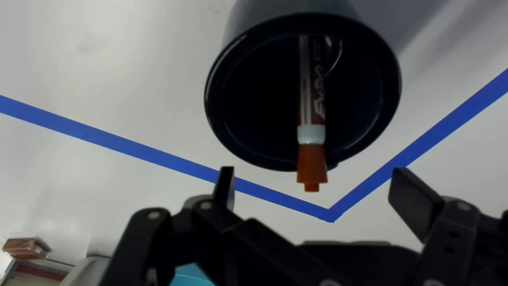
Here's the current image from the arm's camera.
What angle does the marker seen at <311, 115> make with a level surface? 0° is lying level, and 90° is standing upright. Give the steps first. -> Ends: upper <312, 35>; lower <310, 191>
Axis, lower to upper (right, down, forward): [0.03, -1.00, 0.09]
Up: [-0.03, 0.69, -0.72]
Result: 49 deg.
